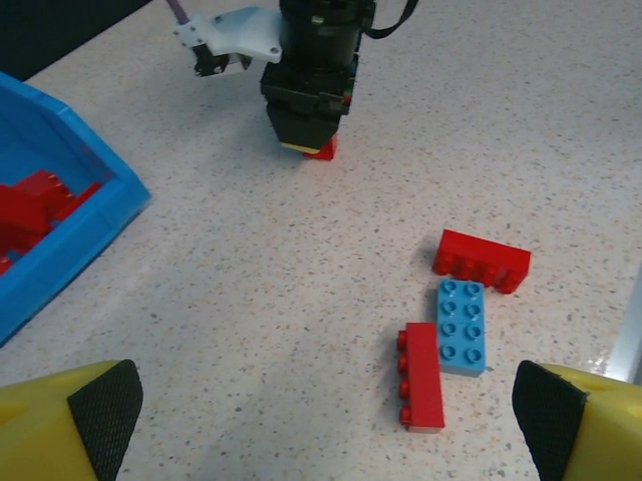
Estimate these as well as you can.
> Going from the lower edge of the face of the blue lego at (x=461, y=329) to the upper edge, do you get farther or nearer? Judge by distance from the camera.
Farther.
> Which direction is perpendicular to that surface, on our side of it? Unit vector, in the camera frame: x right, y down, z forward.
[-0.09, -0.54, -0.84]
